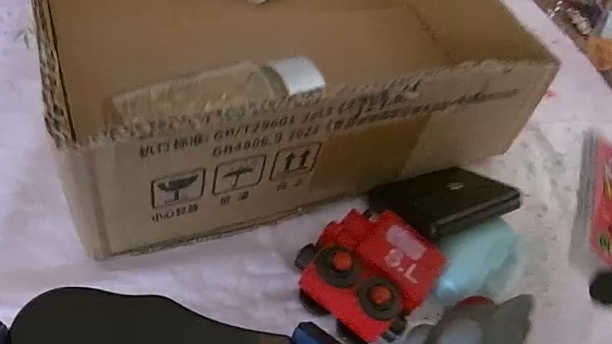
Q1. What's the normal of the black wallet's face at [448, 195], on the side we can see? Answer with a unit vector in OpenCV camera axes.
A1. x=-0.03, y=-0.93, z=-0.38

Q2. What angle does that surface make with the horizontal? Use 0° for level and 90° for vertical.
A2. 32°.

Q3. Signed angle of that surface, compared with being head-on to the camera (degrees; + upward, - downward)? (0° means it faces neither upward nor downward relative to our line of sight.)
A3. 66

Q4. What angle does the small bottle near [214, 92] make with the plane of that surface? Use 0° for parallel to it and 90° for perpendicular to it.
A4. 1°.

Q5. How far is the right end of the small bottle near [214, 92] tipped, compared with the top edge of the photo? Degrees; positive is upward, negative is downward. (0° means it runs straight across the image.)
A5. 11

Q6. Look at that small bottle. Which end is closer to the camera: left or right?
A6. Left.

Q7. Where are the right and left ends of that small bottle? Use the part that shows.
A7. [323, 72] and [106, 115]

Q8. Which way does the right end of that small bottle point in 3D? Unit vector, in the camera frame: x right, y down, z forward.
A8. x=0.86, y=-0.23, z=0.45

